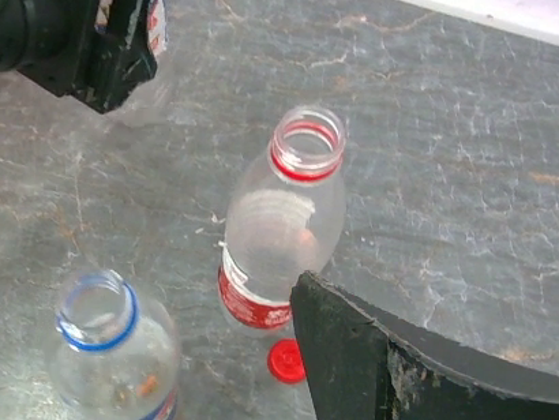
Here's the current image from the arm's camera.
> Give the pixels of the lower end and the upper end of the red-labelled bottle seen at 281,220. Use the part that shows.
239,329 and 323,108
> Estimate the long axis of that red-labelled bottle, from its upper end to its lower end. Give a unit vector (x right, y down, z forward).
(-0.23, 0.64, 0.73)
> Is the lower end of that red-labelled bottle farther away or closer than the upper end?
farther away
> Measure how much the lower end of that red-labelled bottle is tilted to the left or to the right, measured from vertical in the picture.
to the left by 21 degrees
